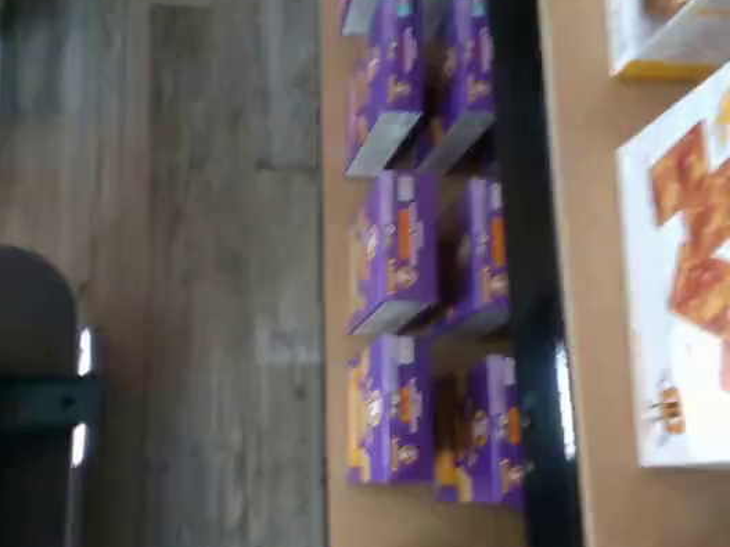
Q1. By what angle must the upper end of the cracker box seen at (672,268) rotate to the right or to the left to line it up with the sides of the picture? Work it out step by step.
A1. Ends: upper (669,70); lower (674,468)
Result: Turn it right by 1°.

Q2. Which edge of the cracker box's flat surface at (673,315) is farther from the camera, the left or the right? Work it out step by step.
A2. Normal (right, down, forward): [-0.98, -0.04, -0.17]
Result: Left.

